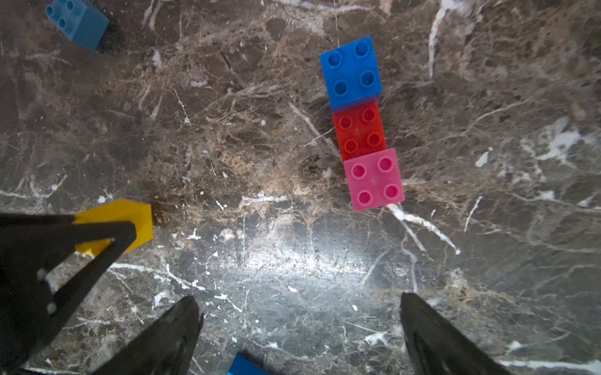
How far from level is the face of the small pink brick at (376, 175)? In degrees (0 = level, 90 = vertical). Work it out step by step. Normal (right, down, forward): x=-0.24, y=0.08, z=-0.97
Up: x=-0.18, y=0.13, z=-0.98
Result: 5°
